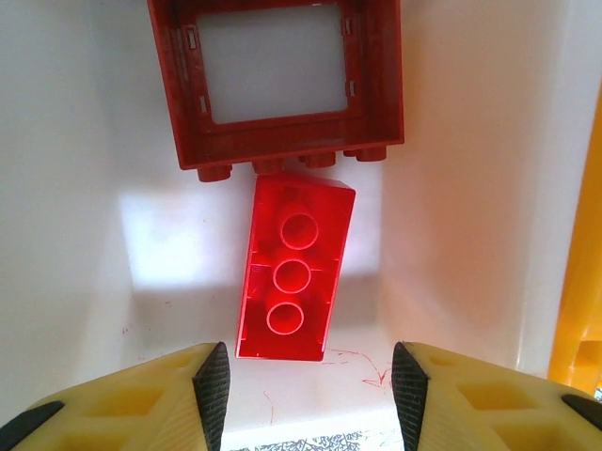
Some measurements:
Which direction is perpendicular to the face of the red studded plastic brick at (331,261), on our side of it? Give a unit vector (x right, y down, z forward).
x=0.07, y=0.24, z=-0.97
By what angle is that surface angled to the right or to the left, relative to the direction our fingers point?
5 deg to the right
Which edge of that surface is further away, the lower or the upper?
the lower edge
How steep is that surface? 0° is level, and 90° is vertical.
5 deg
